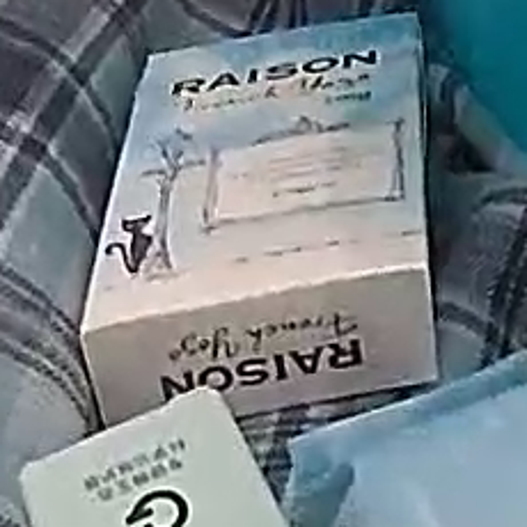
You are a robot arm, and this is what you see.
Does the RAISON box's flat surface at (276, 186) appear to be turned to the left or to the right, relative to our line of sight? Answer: to the left
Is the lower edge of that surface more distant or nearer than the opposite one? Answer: nearer
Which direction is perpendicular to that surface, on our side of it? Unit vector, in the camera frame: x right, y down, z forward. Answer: (-0.16, -0.81, -0.57)
